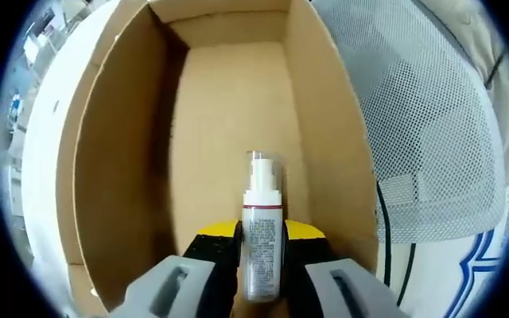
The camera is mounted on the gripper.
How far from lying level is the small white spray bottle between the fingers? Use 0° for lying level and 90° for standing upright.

10°

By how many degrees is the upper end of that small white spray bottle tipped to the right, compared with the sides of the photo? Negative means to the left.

1

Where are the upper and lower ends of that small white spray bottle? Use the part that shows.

262,151 and 261,301

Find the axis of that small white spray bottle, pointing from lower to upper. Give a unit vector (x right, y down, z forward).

(0.03, -0.93, 0.36)

